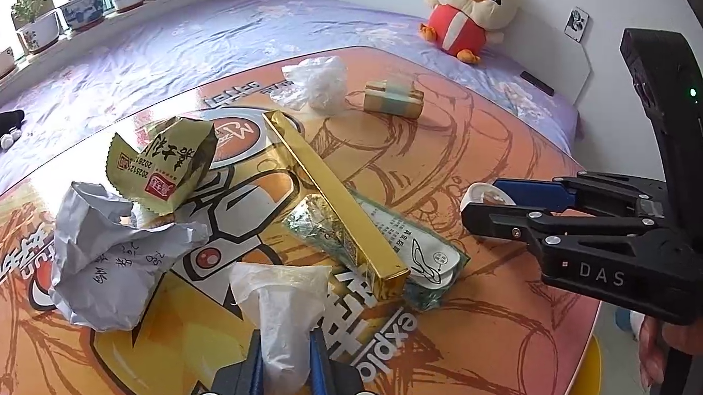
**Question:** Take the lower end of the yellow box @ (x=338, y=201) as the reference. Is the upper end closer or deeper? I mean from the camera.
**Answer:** Deeper

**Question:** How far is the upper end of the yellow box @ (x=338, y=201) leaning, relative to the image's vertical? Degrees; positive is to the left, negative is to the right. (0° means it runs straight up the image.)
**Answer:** 36

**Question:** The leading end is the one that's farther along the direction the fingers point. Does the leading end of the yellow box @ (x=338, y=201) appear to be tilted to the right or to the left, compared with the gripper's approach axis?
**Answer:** Left

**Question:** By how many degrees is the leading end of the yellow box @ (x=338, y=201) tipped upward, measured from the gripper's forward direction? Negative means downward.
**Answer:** 36

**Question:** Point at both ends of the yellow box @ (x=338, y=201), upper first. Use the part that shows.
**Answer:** (x=269, y=111) and (x=401, y=295)

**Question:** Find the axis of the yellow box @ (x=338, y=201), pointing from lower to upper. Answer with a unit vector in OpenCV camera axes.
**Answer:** (-0.46, -0.61, 0.64)

